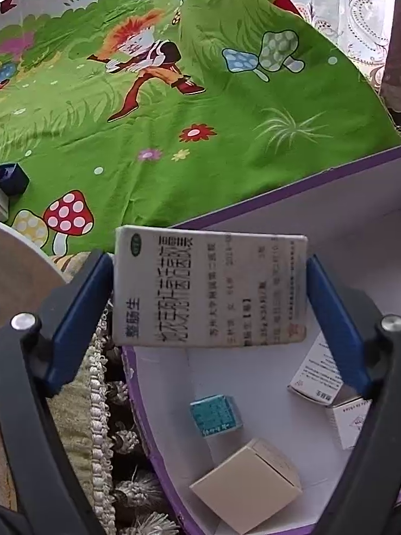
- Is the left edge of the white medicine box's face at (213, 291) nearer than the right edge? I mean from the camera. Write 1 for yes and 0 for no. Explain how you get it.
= Normal (right, down, forward): (0.21, 0.16, -0.97)
Result: 1
